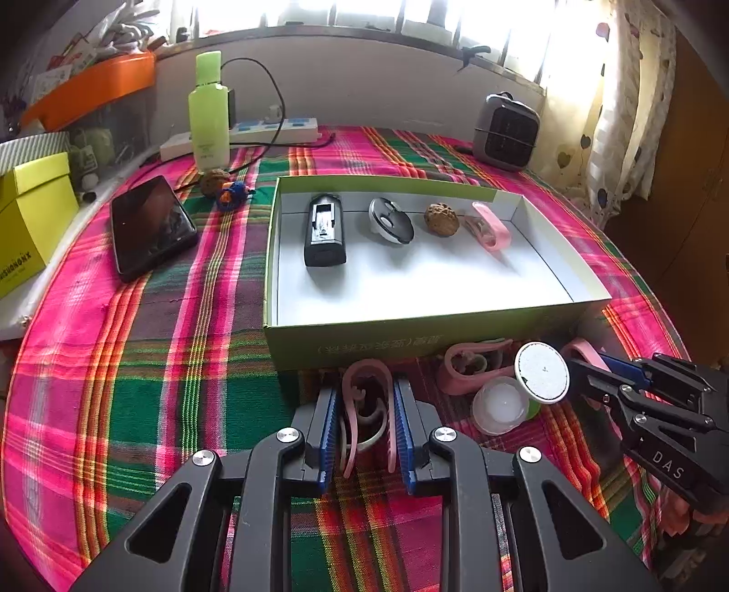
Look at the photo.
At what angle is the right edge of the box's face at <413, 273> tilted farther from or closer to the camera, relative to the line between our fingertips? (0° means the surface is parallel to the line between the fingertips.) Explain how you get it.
Normal (right, down, forward): x=0.13, y=-0.66, z=-0.74
Line between the fingertips: x=1.00, y=0.01, z=0.01
Result: 6° farther from the camera
